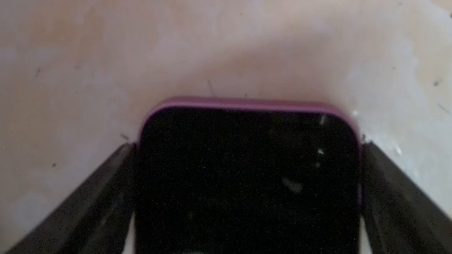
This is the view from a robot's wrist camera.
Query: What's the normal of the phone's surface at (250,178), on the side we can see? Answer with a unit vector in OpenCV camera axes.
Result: [-0.09, 0.35, -0.93]
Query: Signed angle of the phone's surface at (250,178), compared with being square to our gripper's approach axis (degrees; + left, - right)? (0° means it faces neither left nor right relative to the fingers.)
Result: 2
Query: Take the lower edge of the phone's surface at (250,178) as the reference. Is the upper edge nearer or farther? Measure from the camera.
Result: nearer
